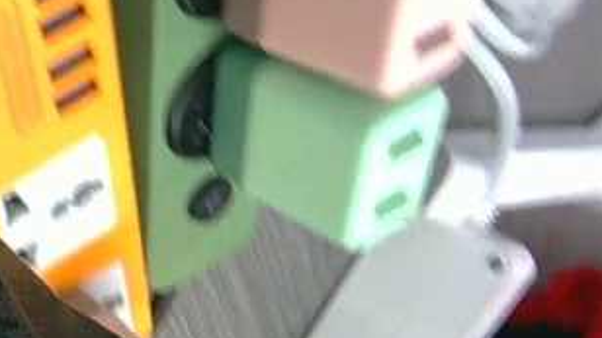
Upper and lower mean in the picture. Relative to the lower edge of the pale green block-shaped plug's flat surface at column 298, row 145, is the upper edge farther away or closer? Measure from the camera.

Closer

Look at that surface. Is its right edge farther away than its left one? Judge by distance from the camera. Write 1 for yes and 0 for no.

0

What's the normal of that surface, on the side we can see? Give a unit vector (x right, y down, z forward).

[-0.59, 0.44, -0.68]

